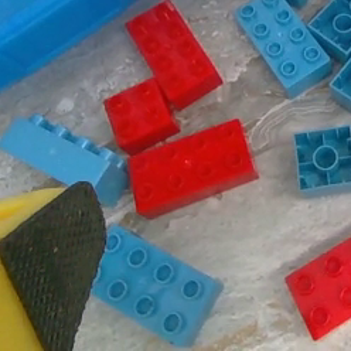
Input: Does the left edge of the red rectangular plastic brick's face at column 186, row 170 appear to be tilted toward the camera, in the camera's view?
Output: No
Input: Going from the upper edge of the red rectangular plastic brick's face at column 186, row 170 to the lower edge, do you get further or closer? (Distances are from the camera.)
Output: Closer
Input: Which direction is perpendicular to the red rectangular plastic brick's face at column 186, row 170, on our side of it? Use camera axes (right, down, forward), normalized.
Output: x=-0.28, y=-0.23, z=-0.93
